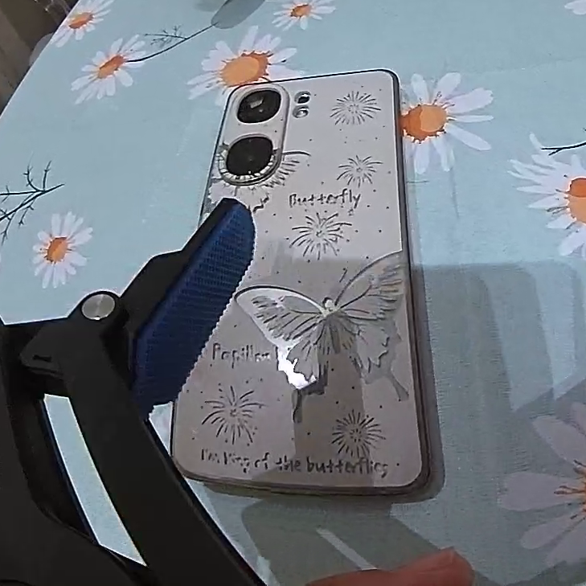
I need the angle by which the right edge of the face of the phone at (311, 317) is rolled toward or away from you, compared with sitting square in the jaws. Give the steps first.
Normal (right, down, forward): x=-0.31, y=-0.38, z=-0.87
Line between the fingertips: x=0.96, y=0.07, z=-0.29
Result: toward by 4°
